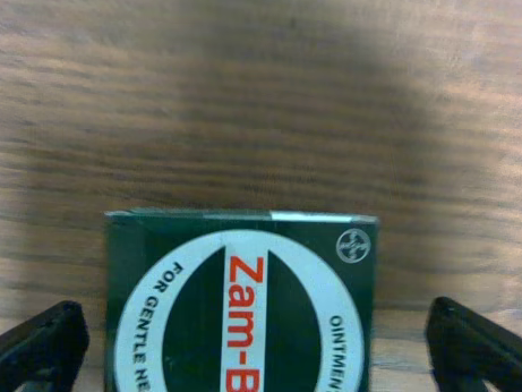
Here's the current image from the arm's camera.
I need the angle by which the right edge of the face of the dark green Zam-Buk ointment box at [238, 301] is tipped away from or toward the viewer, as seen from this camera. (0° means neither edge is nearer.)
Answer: Away from the viewer by 3 degrees.
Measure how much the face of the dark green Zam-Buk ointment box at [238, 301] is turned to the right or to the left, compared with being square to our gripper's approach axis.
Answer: To the right by 4 degrees.
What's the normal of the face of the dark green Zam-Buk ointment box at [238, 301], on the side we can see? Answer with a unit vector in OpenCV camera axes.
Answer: (0.11, -0.02, -0.99)
